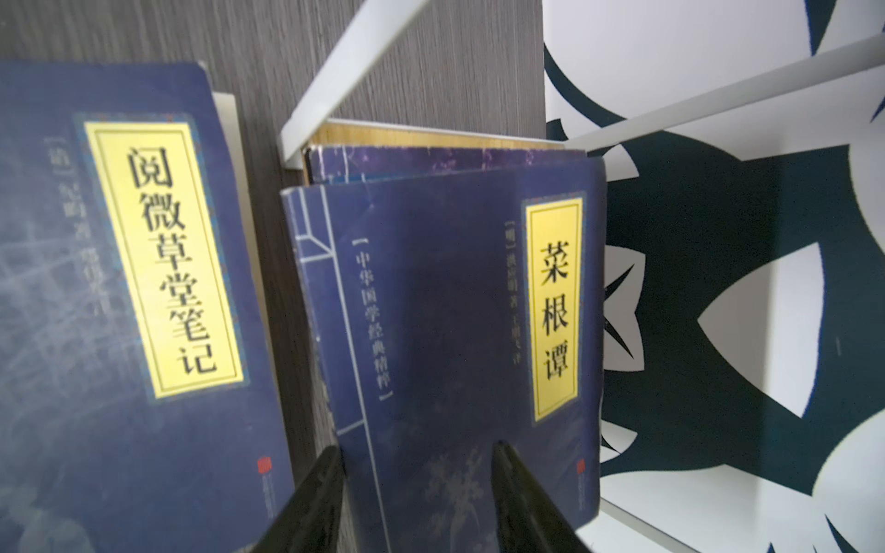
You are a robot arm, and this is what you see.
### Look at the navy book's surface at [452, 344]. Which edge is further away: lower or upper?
the lower edge

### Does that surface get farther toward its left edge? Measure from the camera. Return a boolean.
false

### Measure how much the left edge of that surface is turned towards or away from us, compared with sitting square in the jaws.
30 deg towards us

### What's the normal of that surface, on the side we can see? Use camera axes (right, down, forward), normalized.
(0.56, 0.10, -0.83)

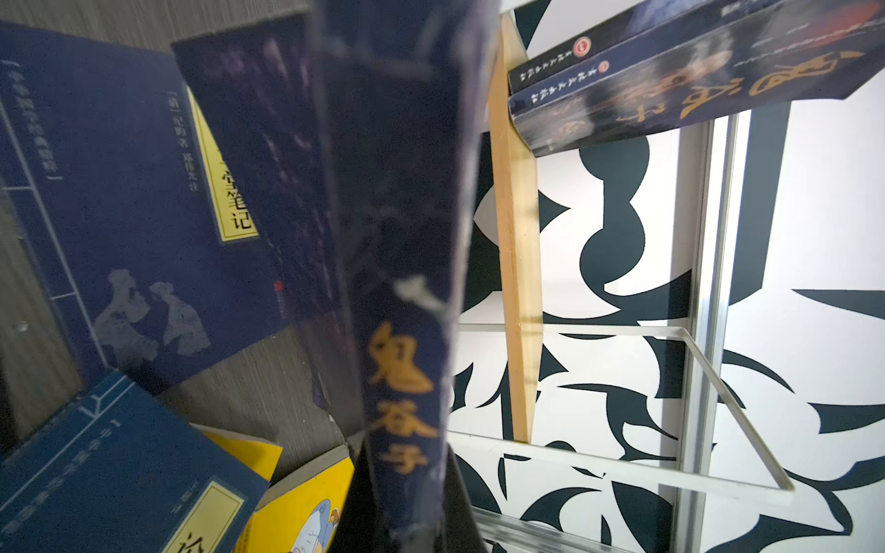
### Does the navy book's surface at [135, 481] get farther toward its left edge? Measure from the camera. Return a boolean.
false

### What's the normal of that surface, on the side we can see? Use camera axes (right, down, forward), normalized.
(0.92, 0.00, -0.38)

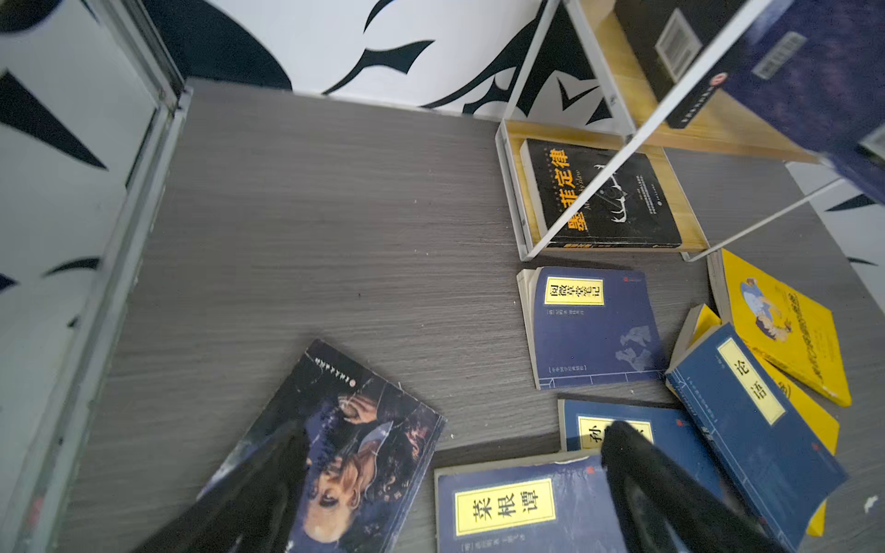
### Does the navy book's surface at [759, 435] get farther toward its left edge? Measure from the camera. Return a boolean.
false

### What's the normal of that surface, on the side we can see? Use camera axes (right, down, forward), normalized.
(0.20, -0.38, -0.90)

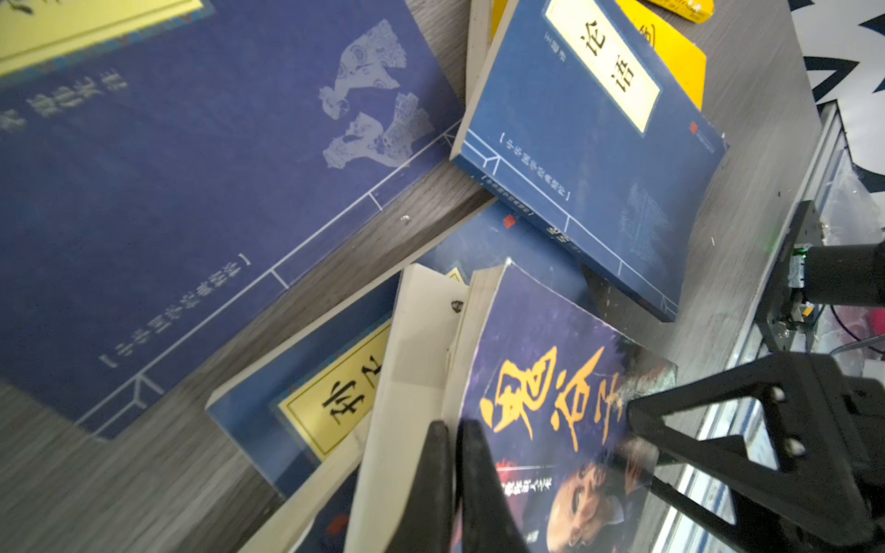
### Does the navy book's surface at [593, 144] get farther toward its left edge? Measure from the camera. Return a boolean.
false

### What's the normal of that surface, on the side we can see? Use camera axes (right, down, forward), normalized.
(0.45, 0.03, -0.89)

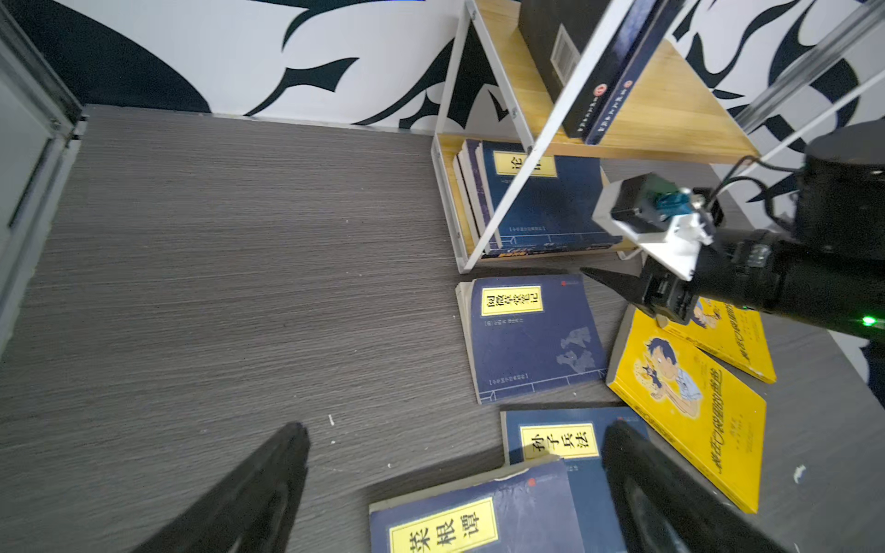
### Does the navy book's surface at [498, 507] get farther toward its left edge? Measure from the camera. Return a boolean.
false

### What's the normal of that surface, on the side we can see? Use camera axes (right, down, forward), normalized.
(0.21, -0.28, -0.94)

